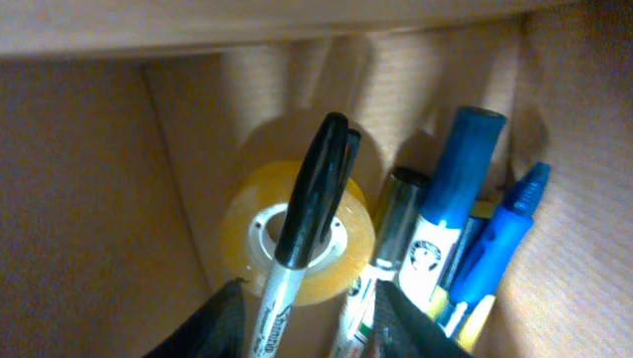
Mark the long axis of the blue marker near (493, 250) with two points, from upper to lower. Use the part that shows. (545, 164) and (442, 333)
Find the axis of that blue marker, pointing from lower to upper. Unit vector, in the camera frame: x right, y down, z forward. x=0.30, y=-0.89, z=-0.35
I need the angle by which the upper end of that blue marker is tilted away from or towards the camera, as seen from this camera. towards the camera by 21°
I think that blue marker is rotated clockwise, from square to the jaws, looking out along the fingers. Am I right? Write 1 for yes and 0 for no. 1
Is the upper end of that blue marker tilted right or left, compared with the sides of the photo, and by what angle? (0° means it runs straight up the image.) right by 31°
